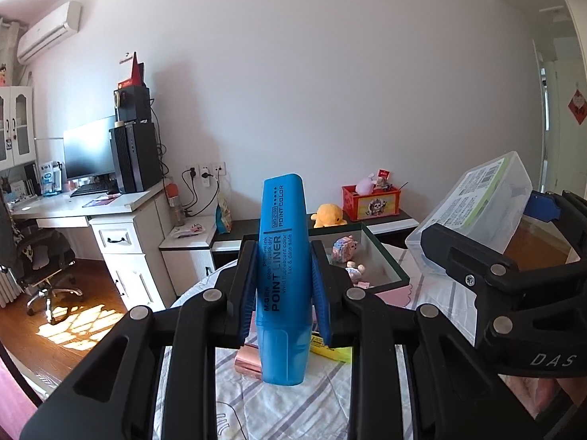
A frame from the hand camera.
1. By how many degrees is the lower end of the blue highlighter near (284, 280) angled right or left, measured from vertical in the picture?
1 degree left
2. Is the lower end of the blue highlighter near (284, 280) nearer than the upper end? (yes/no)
Yes
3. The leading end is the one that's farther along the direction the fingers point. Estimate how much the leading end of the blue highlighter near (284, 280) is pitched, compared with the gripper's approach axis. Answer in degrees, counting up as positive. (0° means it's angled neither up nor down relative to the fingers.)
43
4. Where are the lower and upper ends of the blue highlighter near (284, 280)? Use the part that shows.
(283, 385) and (285, 174)
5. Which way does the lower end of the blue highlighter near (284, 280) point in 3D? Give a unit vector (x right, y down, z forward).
x=0.01, y=0.92, z=-0.40
